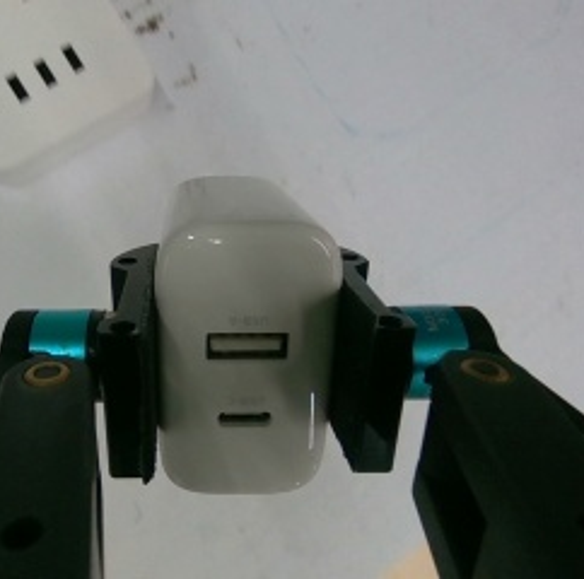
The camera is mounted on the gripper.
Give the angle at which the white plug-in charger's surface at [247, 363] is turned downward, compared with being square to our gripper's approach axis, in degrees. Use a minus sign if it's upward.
-1
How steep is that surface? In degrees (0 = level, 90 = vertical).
21 degrees
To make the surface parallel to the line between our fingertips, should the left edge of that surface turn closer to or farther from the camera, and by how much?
0 degrees
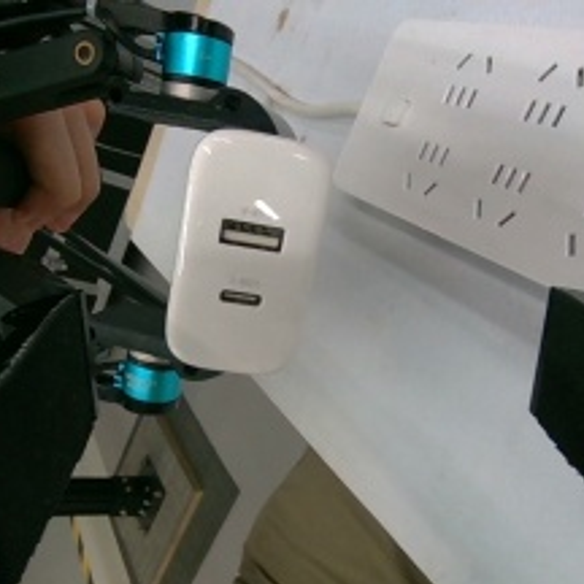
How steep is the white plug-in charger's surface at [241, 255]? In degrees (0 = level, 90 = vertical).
54 degrees
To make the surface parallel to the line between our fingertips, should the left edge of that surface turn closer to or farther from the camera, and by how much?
turn it closer to the camera by 5 degrees
